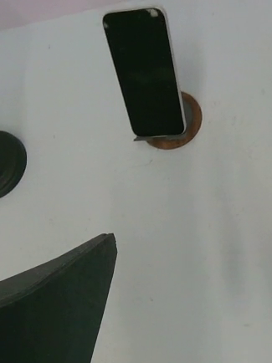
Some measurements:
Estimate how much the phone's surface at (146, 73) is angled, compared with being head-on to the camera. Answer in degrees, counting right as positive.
-15
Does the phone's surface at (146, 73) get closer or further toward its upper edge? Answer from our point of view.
closer
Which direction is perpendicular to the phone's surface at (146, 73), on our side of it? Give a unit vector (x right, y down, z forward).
(-0.26, 0.61, -0.75)
